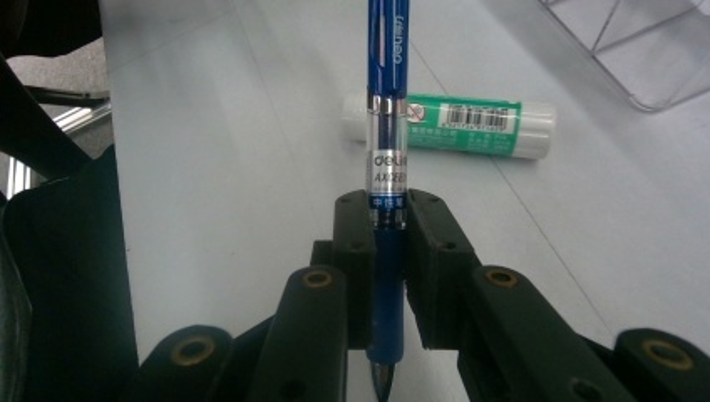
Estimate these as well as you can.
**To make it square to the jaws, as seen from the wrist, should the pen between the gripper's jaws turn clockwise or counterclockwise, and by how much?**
Turn it 1° clockwise

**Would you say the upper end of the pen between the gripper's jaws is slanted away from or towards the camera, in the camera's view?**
Towards

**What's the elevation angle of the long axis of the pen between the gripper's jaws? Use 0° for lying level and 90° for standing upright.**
29°

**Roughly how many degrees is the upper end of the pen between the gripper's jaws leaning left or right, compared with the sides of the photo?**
0°

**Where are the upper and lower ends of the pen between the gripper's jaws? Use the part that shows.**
(386, 0) and (388, 401)

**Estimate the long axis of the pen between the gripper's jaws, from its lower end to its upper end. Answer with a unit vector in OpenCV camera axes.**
x=-0.02, y=-0.99, z=-0.13

